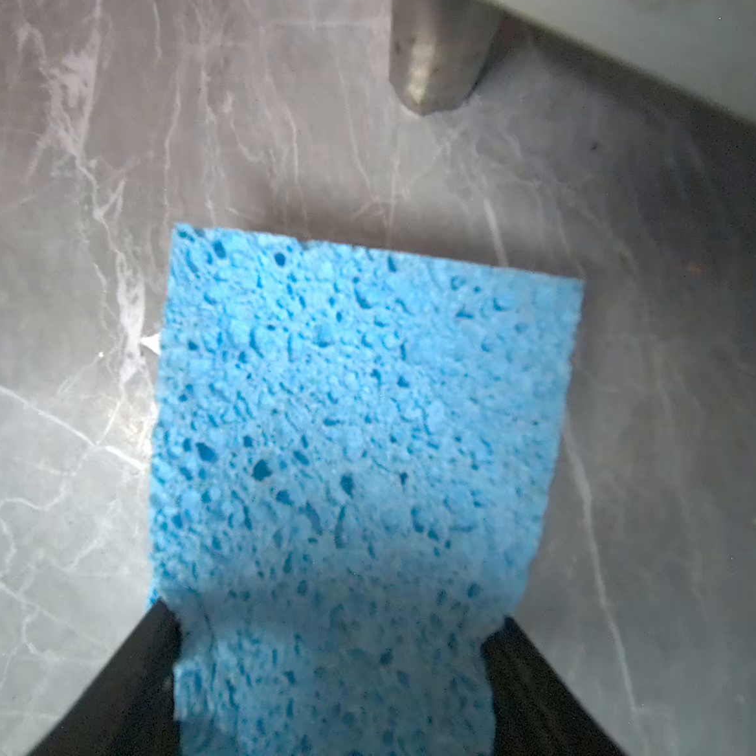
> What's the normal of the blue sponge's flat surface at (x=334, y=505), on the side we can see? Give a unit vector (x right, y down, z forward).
(-0.01, 0.05, -1.00)
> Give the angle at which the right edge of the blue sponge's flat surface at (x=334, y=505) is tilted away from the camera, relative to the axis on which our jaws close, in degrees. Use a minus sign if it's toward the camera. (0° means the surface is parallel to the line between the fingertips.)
-7
